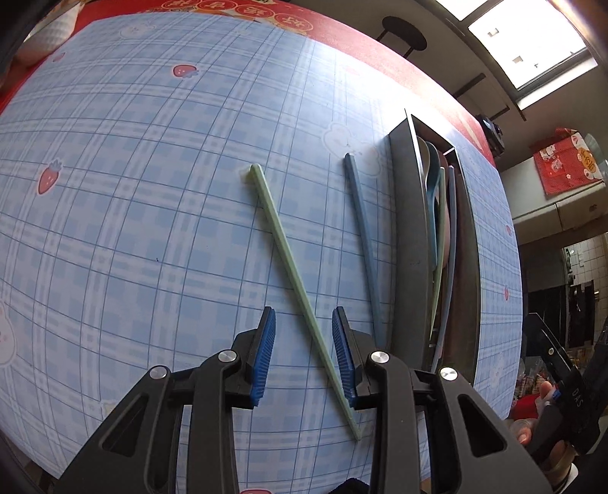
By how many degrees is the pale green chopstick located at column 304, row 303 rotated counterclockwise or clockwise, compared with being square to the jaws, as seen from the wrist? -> Counterclockwise by 22°.
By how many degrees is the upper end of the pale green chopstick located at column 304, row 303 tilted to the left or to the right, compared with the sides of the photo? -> To the left by 21°.
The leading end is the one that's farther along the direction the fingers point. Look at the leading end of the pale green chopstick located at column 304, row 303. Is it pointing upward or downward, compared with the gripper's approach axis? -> Upward.
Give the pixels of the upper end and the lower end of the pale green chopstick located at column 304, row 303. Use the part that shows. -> column 253, row 163 and column 358, row 440
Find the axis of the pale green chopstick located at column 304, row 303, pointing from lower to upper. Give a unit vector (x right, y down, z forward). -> x=-0.35, y=-0.93, z=0.09
